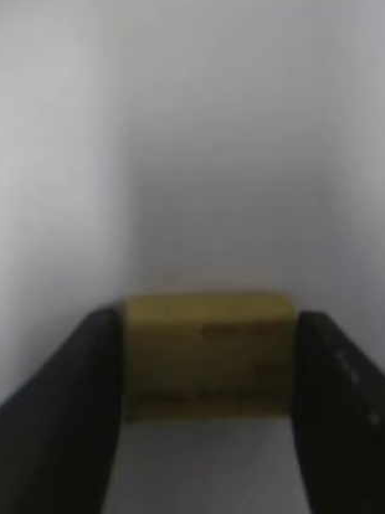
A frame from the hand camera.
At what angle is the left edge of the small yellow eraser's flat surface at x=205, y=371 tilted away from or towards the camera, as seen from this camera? Towards the camera by 5 deg
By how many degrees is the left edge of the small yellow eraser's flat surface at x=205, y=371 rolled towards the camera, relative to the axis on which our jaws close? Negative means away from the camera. 4
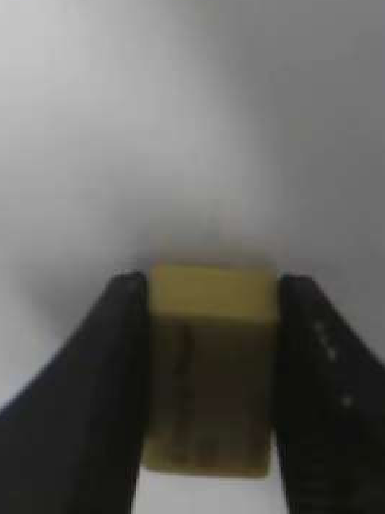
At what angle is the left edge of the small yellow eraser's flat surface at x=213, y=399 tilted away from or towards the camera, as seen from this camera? Away from the camera by 2 deg
